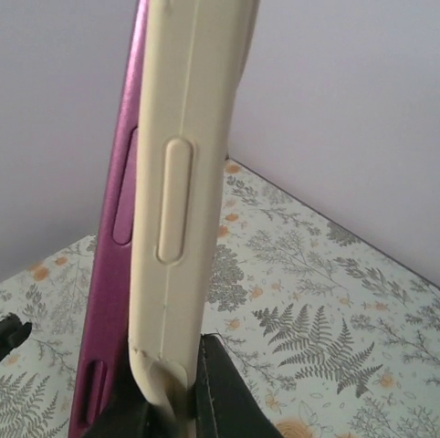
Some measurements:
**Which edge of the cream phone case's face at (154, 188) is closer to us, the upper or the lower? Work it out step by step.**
Normal (right, down, forward): x=0.21, y=0.36, z=-0.91
Result: The upper edge

